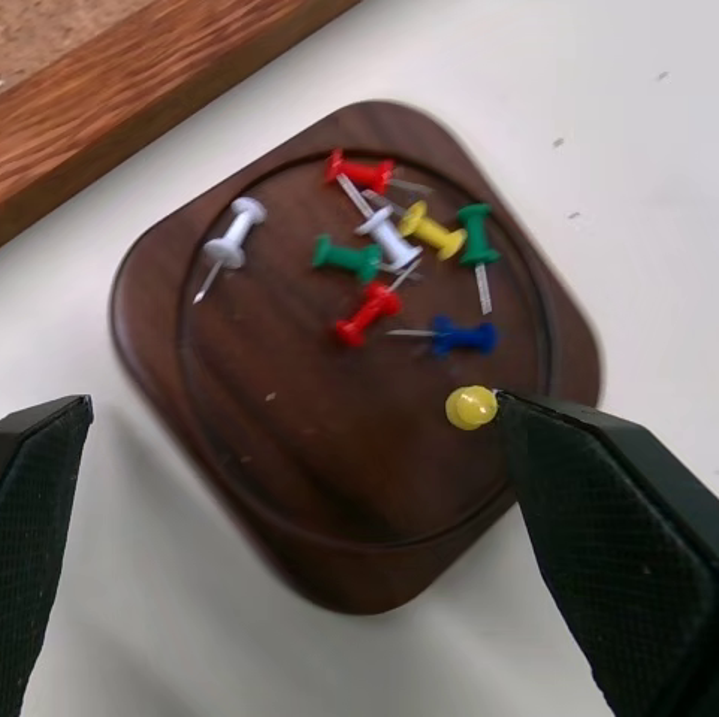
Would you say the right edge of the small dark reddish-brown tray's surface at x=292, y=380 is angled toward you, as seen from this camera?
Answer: no
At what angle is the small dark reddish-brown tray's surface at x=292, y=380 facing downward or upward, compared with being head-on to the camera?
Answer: up by 8 deg
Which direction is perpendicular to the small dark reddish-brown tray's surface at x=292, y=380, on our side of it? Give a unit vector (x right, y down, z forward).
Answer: x=0.39, y=-0.16, z=-0.91
